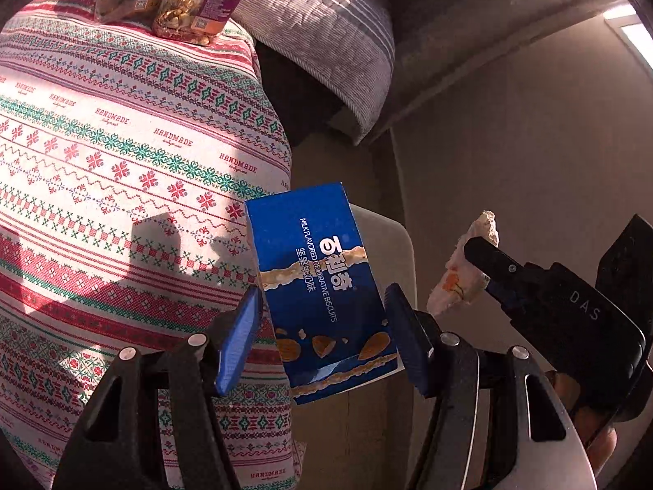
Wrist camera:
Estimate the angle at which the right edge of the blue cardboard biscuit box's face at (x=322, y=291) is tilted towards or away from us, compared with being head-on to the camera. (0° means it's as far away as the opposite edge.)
away by 7°
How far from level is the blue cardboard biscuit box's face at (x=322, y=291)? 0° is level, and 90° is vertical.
31°
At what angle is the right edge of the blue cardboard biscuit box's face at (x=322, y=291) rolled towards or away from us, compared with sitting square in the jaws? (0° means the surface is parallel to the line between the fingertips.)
away by 6°
